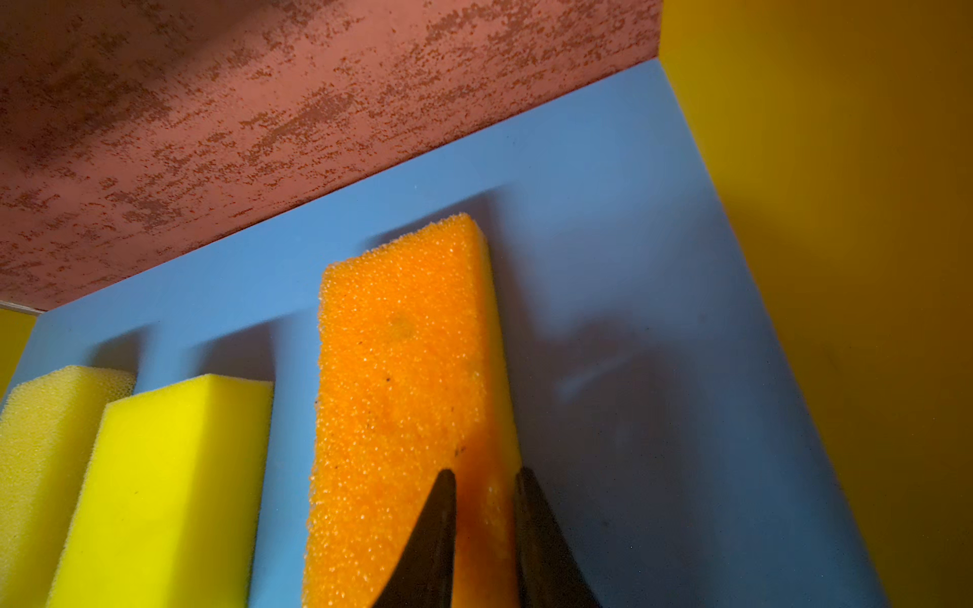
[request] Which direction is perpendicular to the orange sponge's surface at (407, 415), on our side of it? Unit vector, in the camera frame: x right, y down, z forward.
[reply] (-0.37, -0.34, -0.86)
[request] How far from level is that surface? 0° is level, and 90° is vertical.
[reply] 1°.
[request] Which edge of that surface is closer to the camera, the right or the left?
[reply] The right edge.
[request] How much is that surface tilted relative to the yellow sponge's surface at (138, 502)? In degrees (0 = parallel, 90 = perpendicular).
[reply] 3°.
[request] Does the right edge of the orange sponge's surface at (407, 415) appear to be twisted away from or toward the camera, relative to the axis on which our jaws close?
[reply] Toward the camera.
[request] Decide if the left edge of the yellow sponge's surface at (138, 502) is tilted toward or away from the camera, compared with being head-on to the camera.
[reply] Away from the camera.
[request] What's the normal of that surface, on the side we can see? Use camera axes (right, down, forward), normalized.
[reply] (-0.33, -0.34, -0.88)
